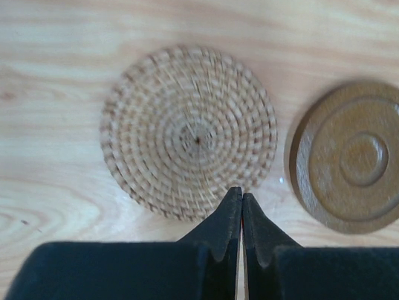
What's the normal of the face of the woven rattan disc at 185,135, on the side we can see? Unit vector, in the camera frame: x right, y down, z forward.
x=0.07, y=0.12, z=-0.99

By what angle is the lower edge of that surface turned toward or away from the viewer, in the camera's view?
away by 4°

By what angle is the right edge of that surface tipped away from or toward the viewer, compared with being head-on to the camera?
away by 1°

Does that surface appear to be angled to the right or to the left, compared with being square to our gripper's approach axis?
right

